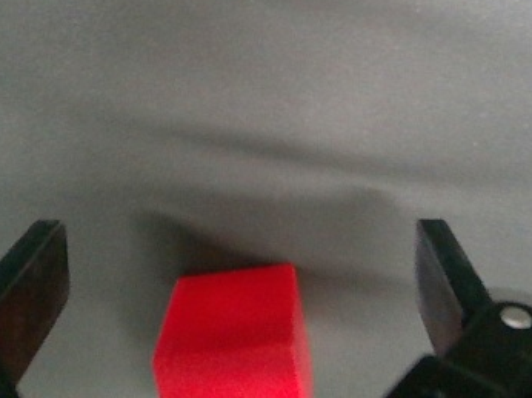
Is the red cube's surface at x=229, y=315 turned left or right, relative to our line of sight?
left

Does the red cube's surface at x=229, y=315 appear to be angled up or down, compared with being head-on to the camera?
up

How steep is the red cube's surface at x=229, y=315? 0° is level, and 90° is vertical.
90°

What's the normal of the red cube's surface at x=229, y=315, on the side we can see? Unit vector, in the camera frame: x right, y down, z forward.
[-0.11, -0.91, -0.41]

